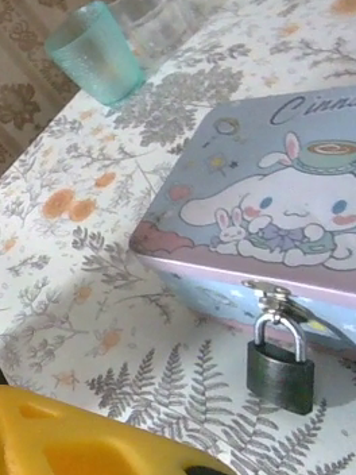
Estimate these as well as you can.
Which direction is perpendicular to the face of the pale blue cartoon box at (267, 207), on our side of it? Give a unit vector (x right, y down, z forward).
[-0.45, -0.59, -0.67]
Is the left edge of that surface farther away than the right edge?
yes
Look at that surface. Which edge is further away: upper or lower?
the upper edge
